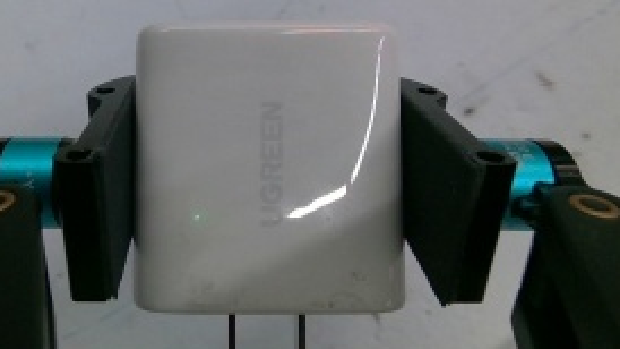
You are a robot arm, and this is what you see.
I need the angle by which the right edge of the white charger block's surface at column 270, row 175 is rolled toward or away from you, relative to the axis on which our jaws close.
Toward me by 1 deg.

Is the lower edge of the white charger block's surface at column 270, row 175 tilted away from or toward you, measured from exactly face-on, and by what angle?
Away from me by 3 deg.

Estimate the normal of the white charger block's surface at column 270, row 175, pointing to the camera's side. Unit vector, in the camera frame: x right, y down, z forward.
[0.17, 0.05, -0.98]

